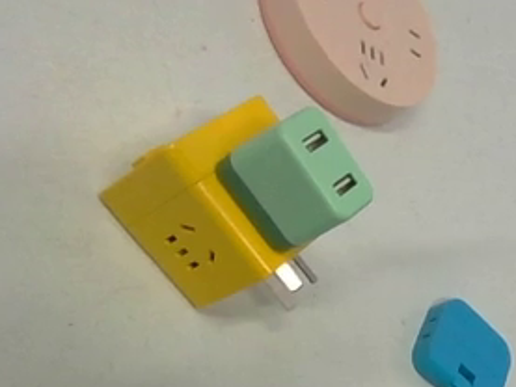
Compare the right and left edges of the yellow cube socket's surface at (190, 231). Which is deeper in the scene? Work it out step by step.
Normal (right, down, forward): [-0.61, 0.46, -0.65]
Result: the left edge
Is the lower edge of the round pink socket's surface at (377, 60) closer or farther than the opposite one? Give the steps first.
Normal (right, down, forward): [0.54, -0.33, -0.77]
Result: closer
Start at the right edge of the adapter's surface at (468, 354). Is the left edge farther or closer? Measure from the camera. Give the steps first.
Normal (right, down, forward): [0.51, -0.33, -0.79]
Result: closer
